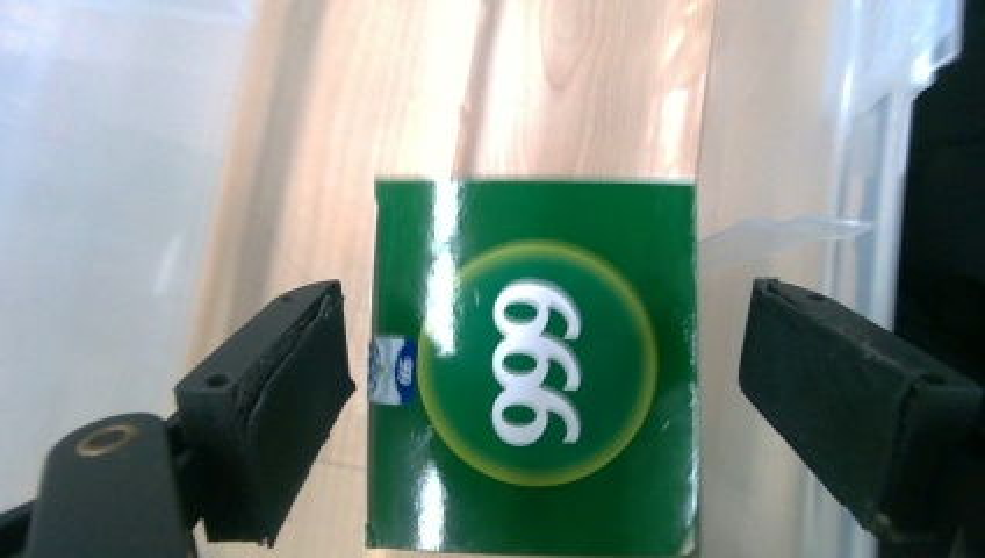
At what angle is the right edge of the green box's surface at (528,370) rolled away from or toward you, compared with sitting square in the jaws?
toward by 3 degrees

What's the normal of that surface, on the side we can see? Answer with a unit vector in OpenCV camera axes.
x=-0.05, y=-0.09, z=-0.99

